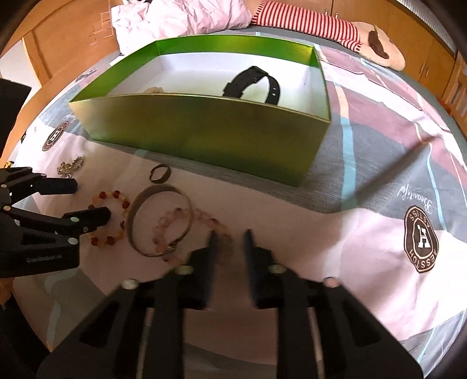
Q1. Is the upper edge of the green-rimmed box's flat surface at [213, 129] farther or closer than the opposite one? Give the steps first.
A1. Normal (right, down, forward): [-0.30, 0.83, -0.46]
Result: Closer.

